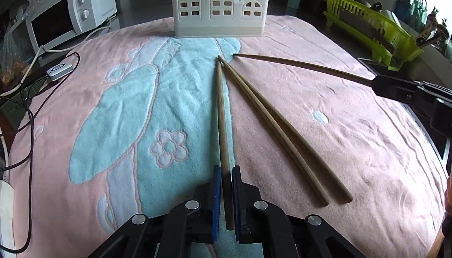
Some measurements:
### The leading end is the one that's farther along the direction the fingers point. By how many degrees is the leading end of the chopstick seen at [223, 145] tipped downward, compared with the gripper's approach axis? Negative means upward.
-33

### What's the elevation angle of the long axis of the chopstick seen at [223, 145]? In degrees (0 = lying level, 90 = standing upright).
3 deg

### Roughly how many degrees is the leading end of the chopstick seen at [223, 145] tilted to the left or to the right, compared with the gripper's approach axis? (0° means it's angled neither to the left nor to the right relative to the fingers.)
To the left by 5 deg

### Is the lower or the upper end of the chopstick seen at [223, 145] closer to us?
The lower end

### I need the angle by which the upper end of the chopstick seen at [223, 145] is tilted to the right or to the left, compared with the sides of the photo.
To the left by 4 deg

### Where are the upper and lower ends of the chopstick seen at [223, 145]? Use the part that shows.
[217, 59] and [230, 230]

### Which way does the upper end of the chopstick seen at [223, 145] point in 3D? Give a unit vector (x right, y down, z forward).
x=-0.07, y=-0.75, z=0.66

